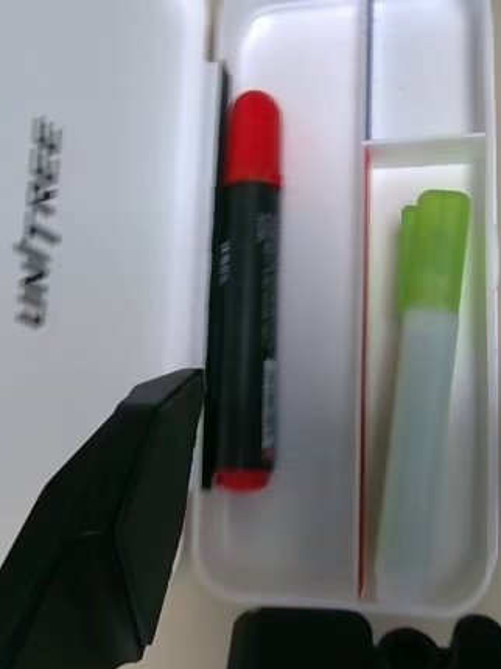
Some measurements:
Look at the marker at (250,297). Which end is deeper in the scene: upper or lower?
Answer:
upper
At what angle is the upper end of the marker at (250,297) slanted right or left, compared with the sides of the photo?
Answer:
right by 1 deg
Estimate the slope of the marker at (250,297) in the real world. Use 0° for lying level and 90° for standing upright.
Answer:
0 deg
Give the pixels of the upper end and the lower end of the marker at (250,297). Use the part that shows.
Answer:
(253,90) and (248,490)
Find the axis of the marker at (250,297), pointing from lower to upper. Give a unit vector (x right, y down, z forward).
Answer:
(0.02, -0.98, 0.19)
